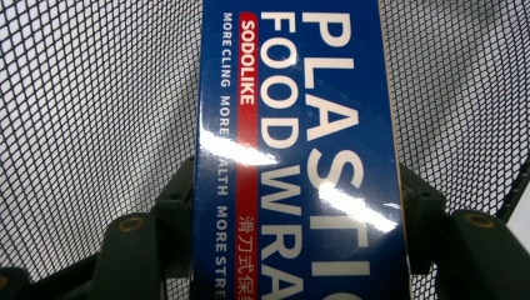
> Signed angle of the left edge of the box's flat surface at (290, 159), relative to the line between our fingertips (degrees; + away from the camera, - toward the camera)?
0
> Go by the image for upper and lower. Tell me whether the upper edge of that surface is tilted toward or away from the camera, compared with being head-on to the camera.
Away.
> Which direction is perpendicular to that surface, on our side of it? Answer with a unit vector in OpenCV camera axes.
(0.01, -0.18, -0.98)
